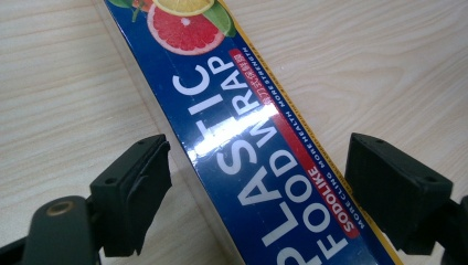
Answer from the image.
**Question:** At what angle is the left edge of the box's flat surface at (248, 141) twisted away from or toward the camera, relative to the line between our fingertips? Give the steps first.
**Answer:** Normal (right, down, forward): x=0.14, y=-0.32, z=-0.94
Line between the fingertips: x=1.00, y=0.01, z=0.00
Result: toward by 8°

